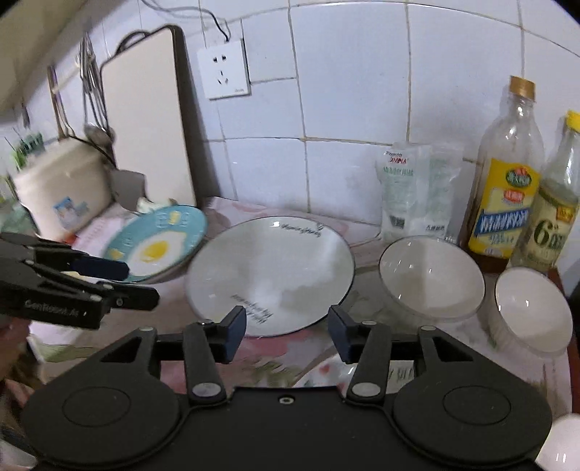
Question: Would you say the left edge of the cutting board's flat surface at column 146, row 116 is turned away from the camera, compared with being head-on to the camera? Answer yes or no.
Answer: Yes

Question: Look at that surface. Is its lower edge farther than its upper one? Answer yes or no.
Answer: Yes

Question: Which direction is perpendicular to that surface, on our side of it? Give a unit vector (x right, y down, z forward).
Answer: (-0.42, 0.47, -0.78)

